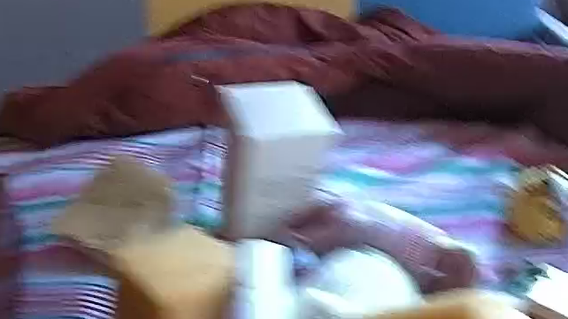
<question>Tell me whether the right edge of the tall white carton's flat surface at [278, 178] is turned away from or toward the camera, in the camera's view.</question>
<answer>Away.</answer>
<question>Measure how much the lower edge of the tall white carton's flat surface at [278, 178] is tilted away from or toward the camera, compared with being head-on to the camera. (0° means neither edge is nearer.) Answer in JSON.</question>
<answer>{"direction": "away", "degrees": 38}</answer>
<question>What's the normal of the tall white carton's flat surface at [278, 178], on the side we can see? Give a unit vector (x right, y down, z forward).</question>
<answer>x=0.30, y=0.56, z=-0.77</answer>
